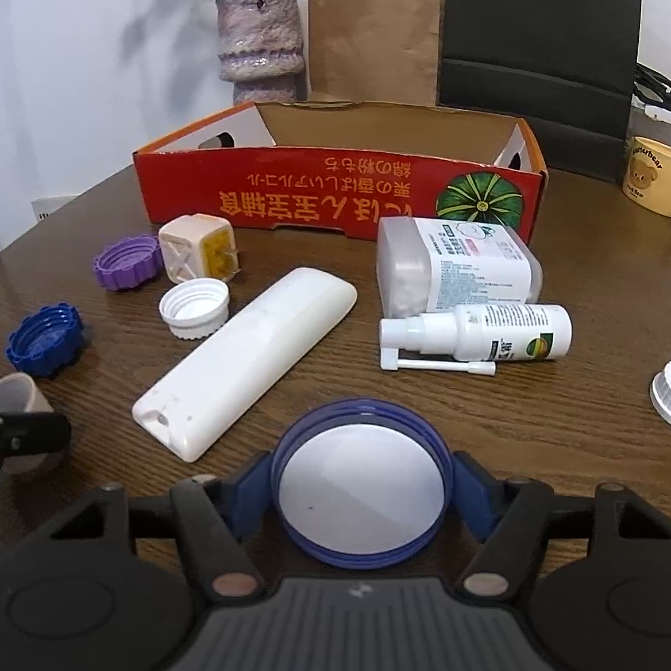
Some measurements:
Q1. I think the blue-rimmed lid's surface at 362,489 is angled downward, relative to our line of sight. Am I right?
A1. no

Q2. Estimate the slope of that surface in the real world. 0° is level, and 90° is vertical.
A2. 8°

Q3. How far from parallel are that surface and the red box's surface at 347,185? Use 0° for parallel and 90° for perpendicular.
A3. 84°

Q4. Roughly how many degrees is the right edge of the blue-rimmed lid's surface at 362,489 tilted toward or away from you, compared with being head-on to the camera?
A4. 2° toward

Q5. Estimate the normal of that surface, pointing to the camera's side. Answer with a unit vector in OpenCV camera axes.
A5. x=-0.07, y=-0.67, z=-0.74

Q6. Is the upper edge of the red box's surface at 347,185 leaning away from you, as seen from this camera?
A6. no

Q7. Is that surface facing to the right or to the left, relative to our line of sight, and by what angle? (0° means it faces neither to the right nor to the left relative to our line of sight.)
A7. 18° left

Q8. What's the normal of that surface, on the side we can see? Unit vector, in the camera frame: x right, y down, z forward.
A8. x=-0.30, y=0.65, z=-0.69

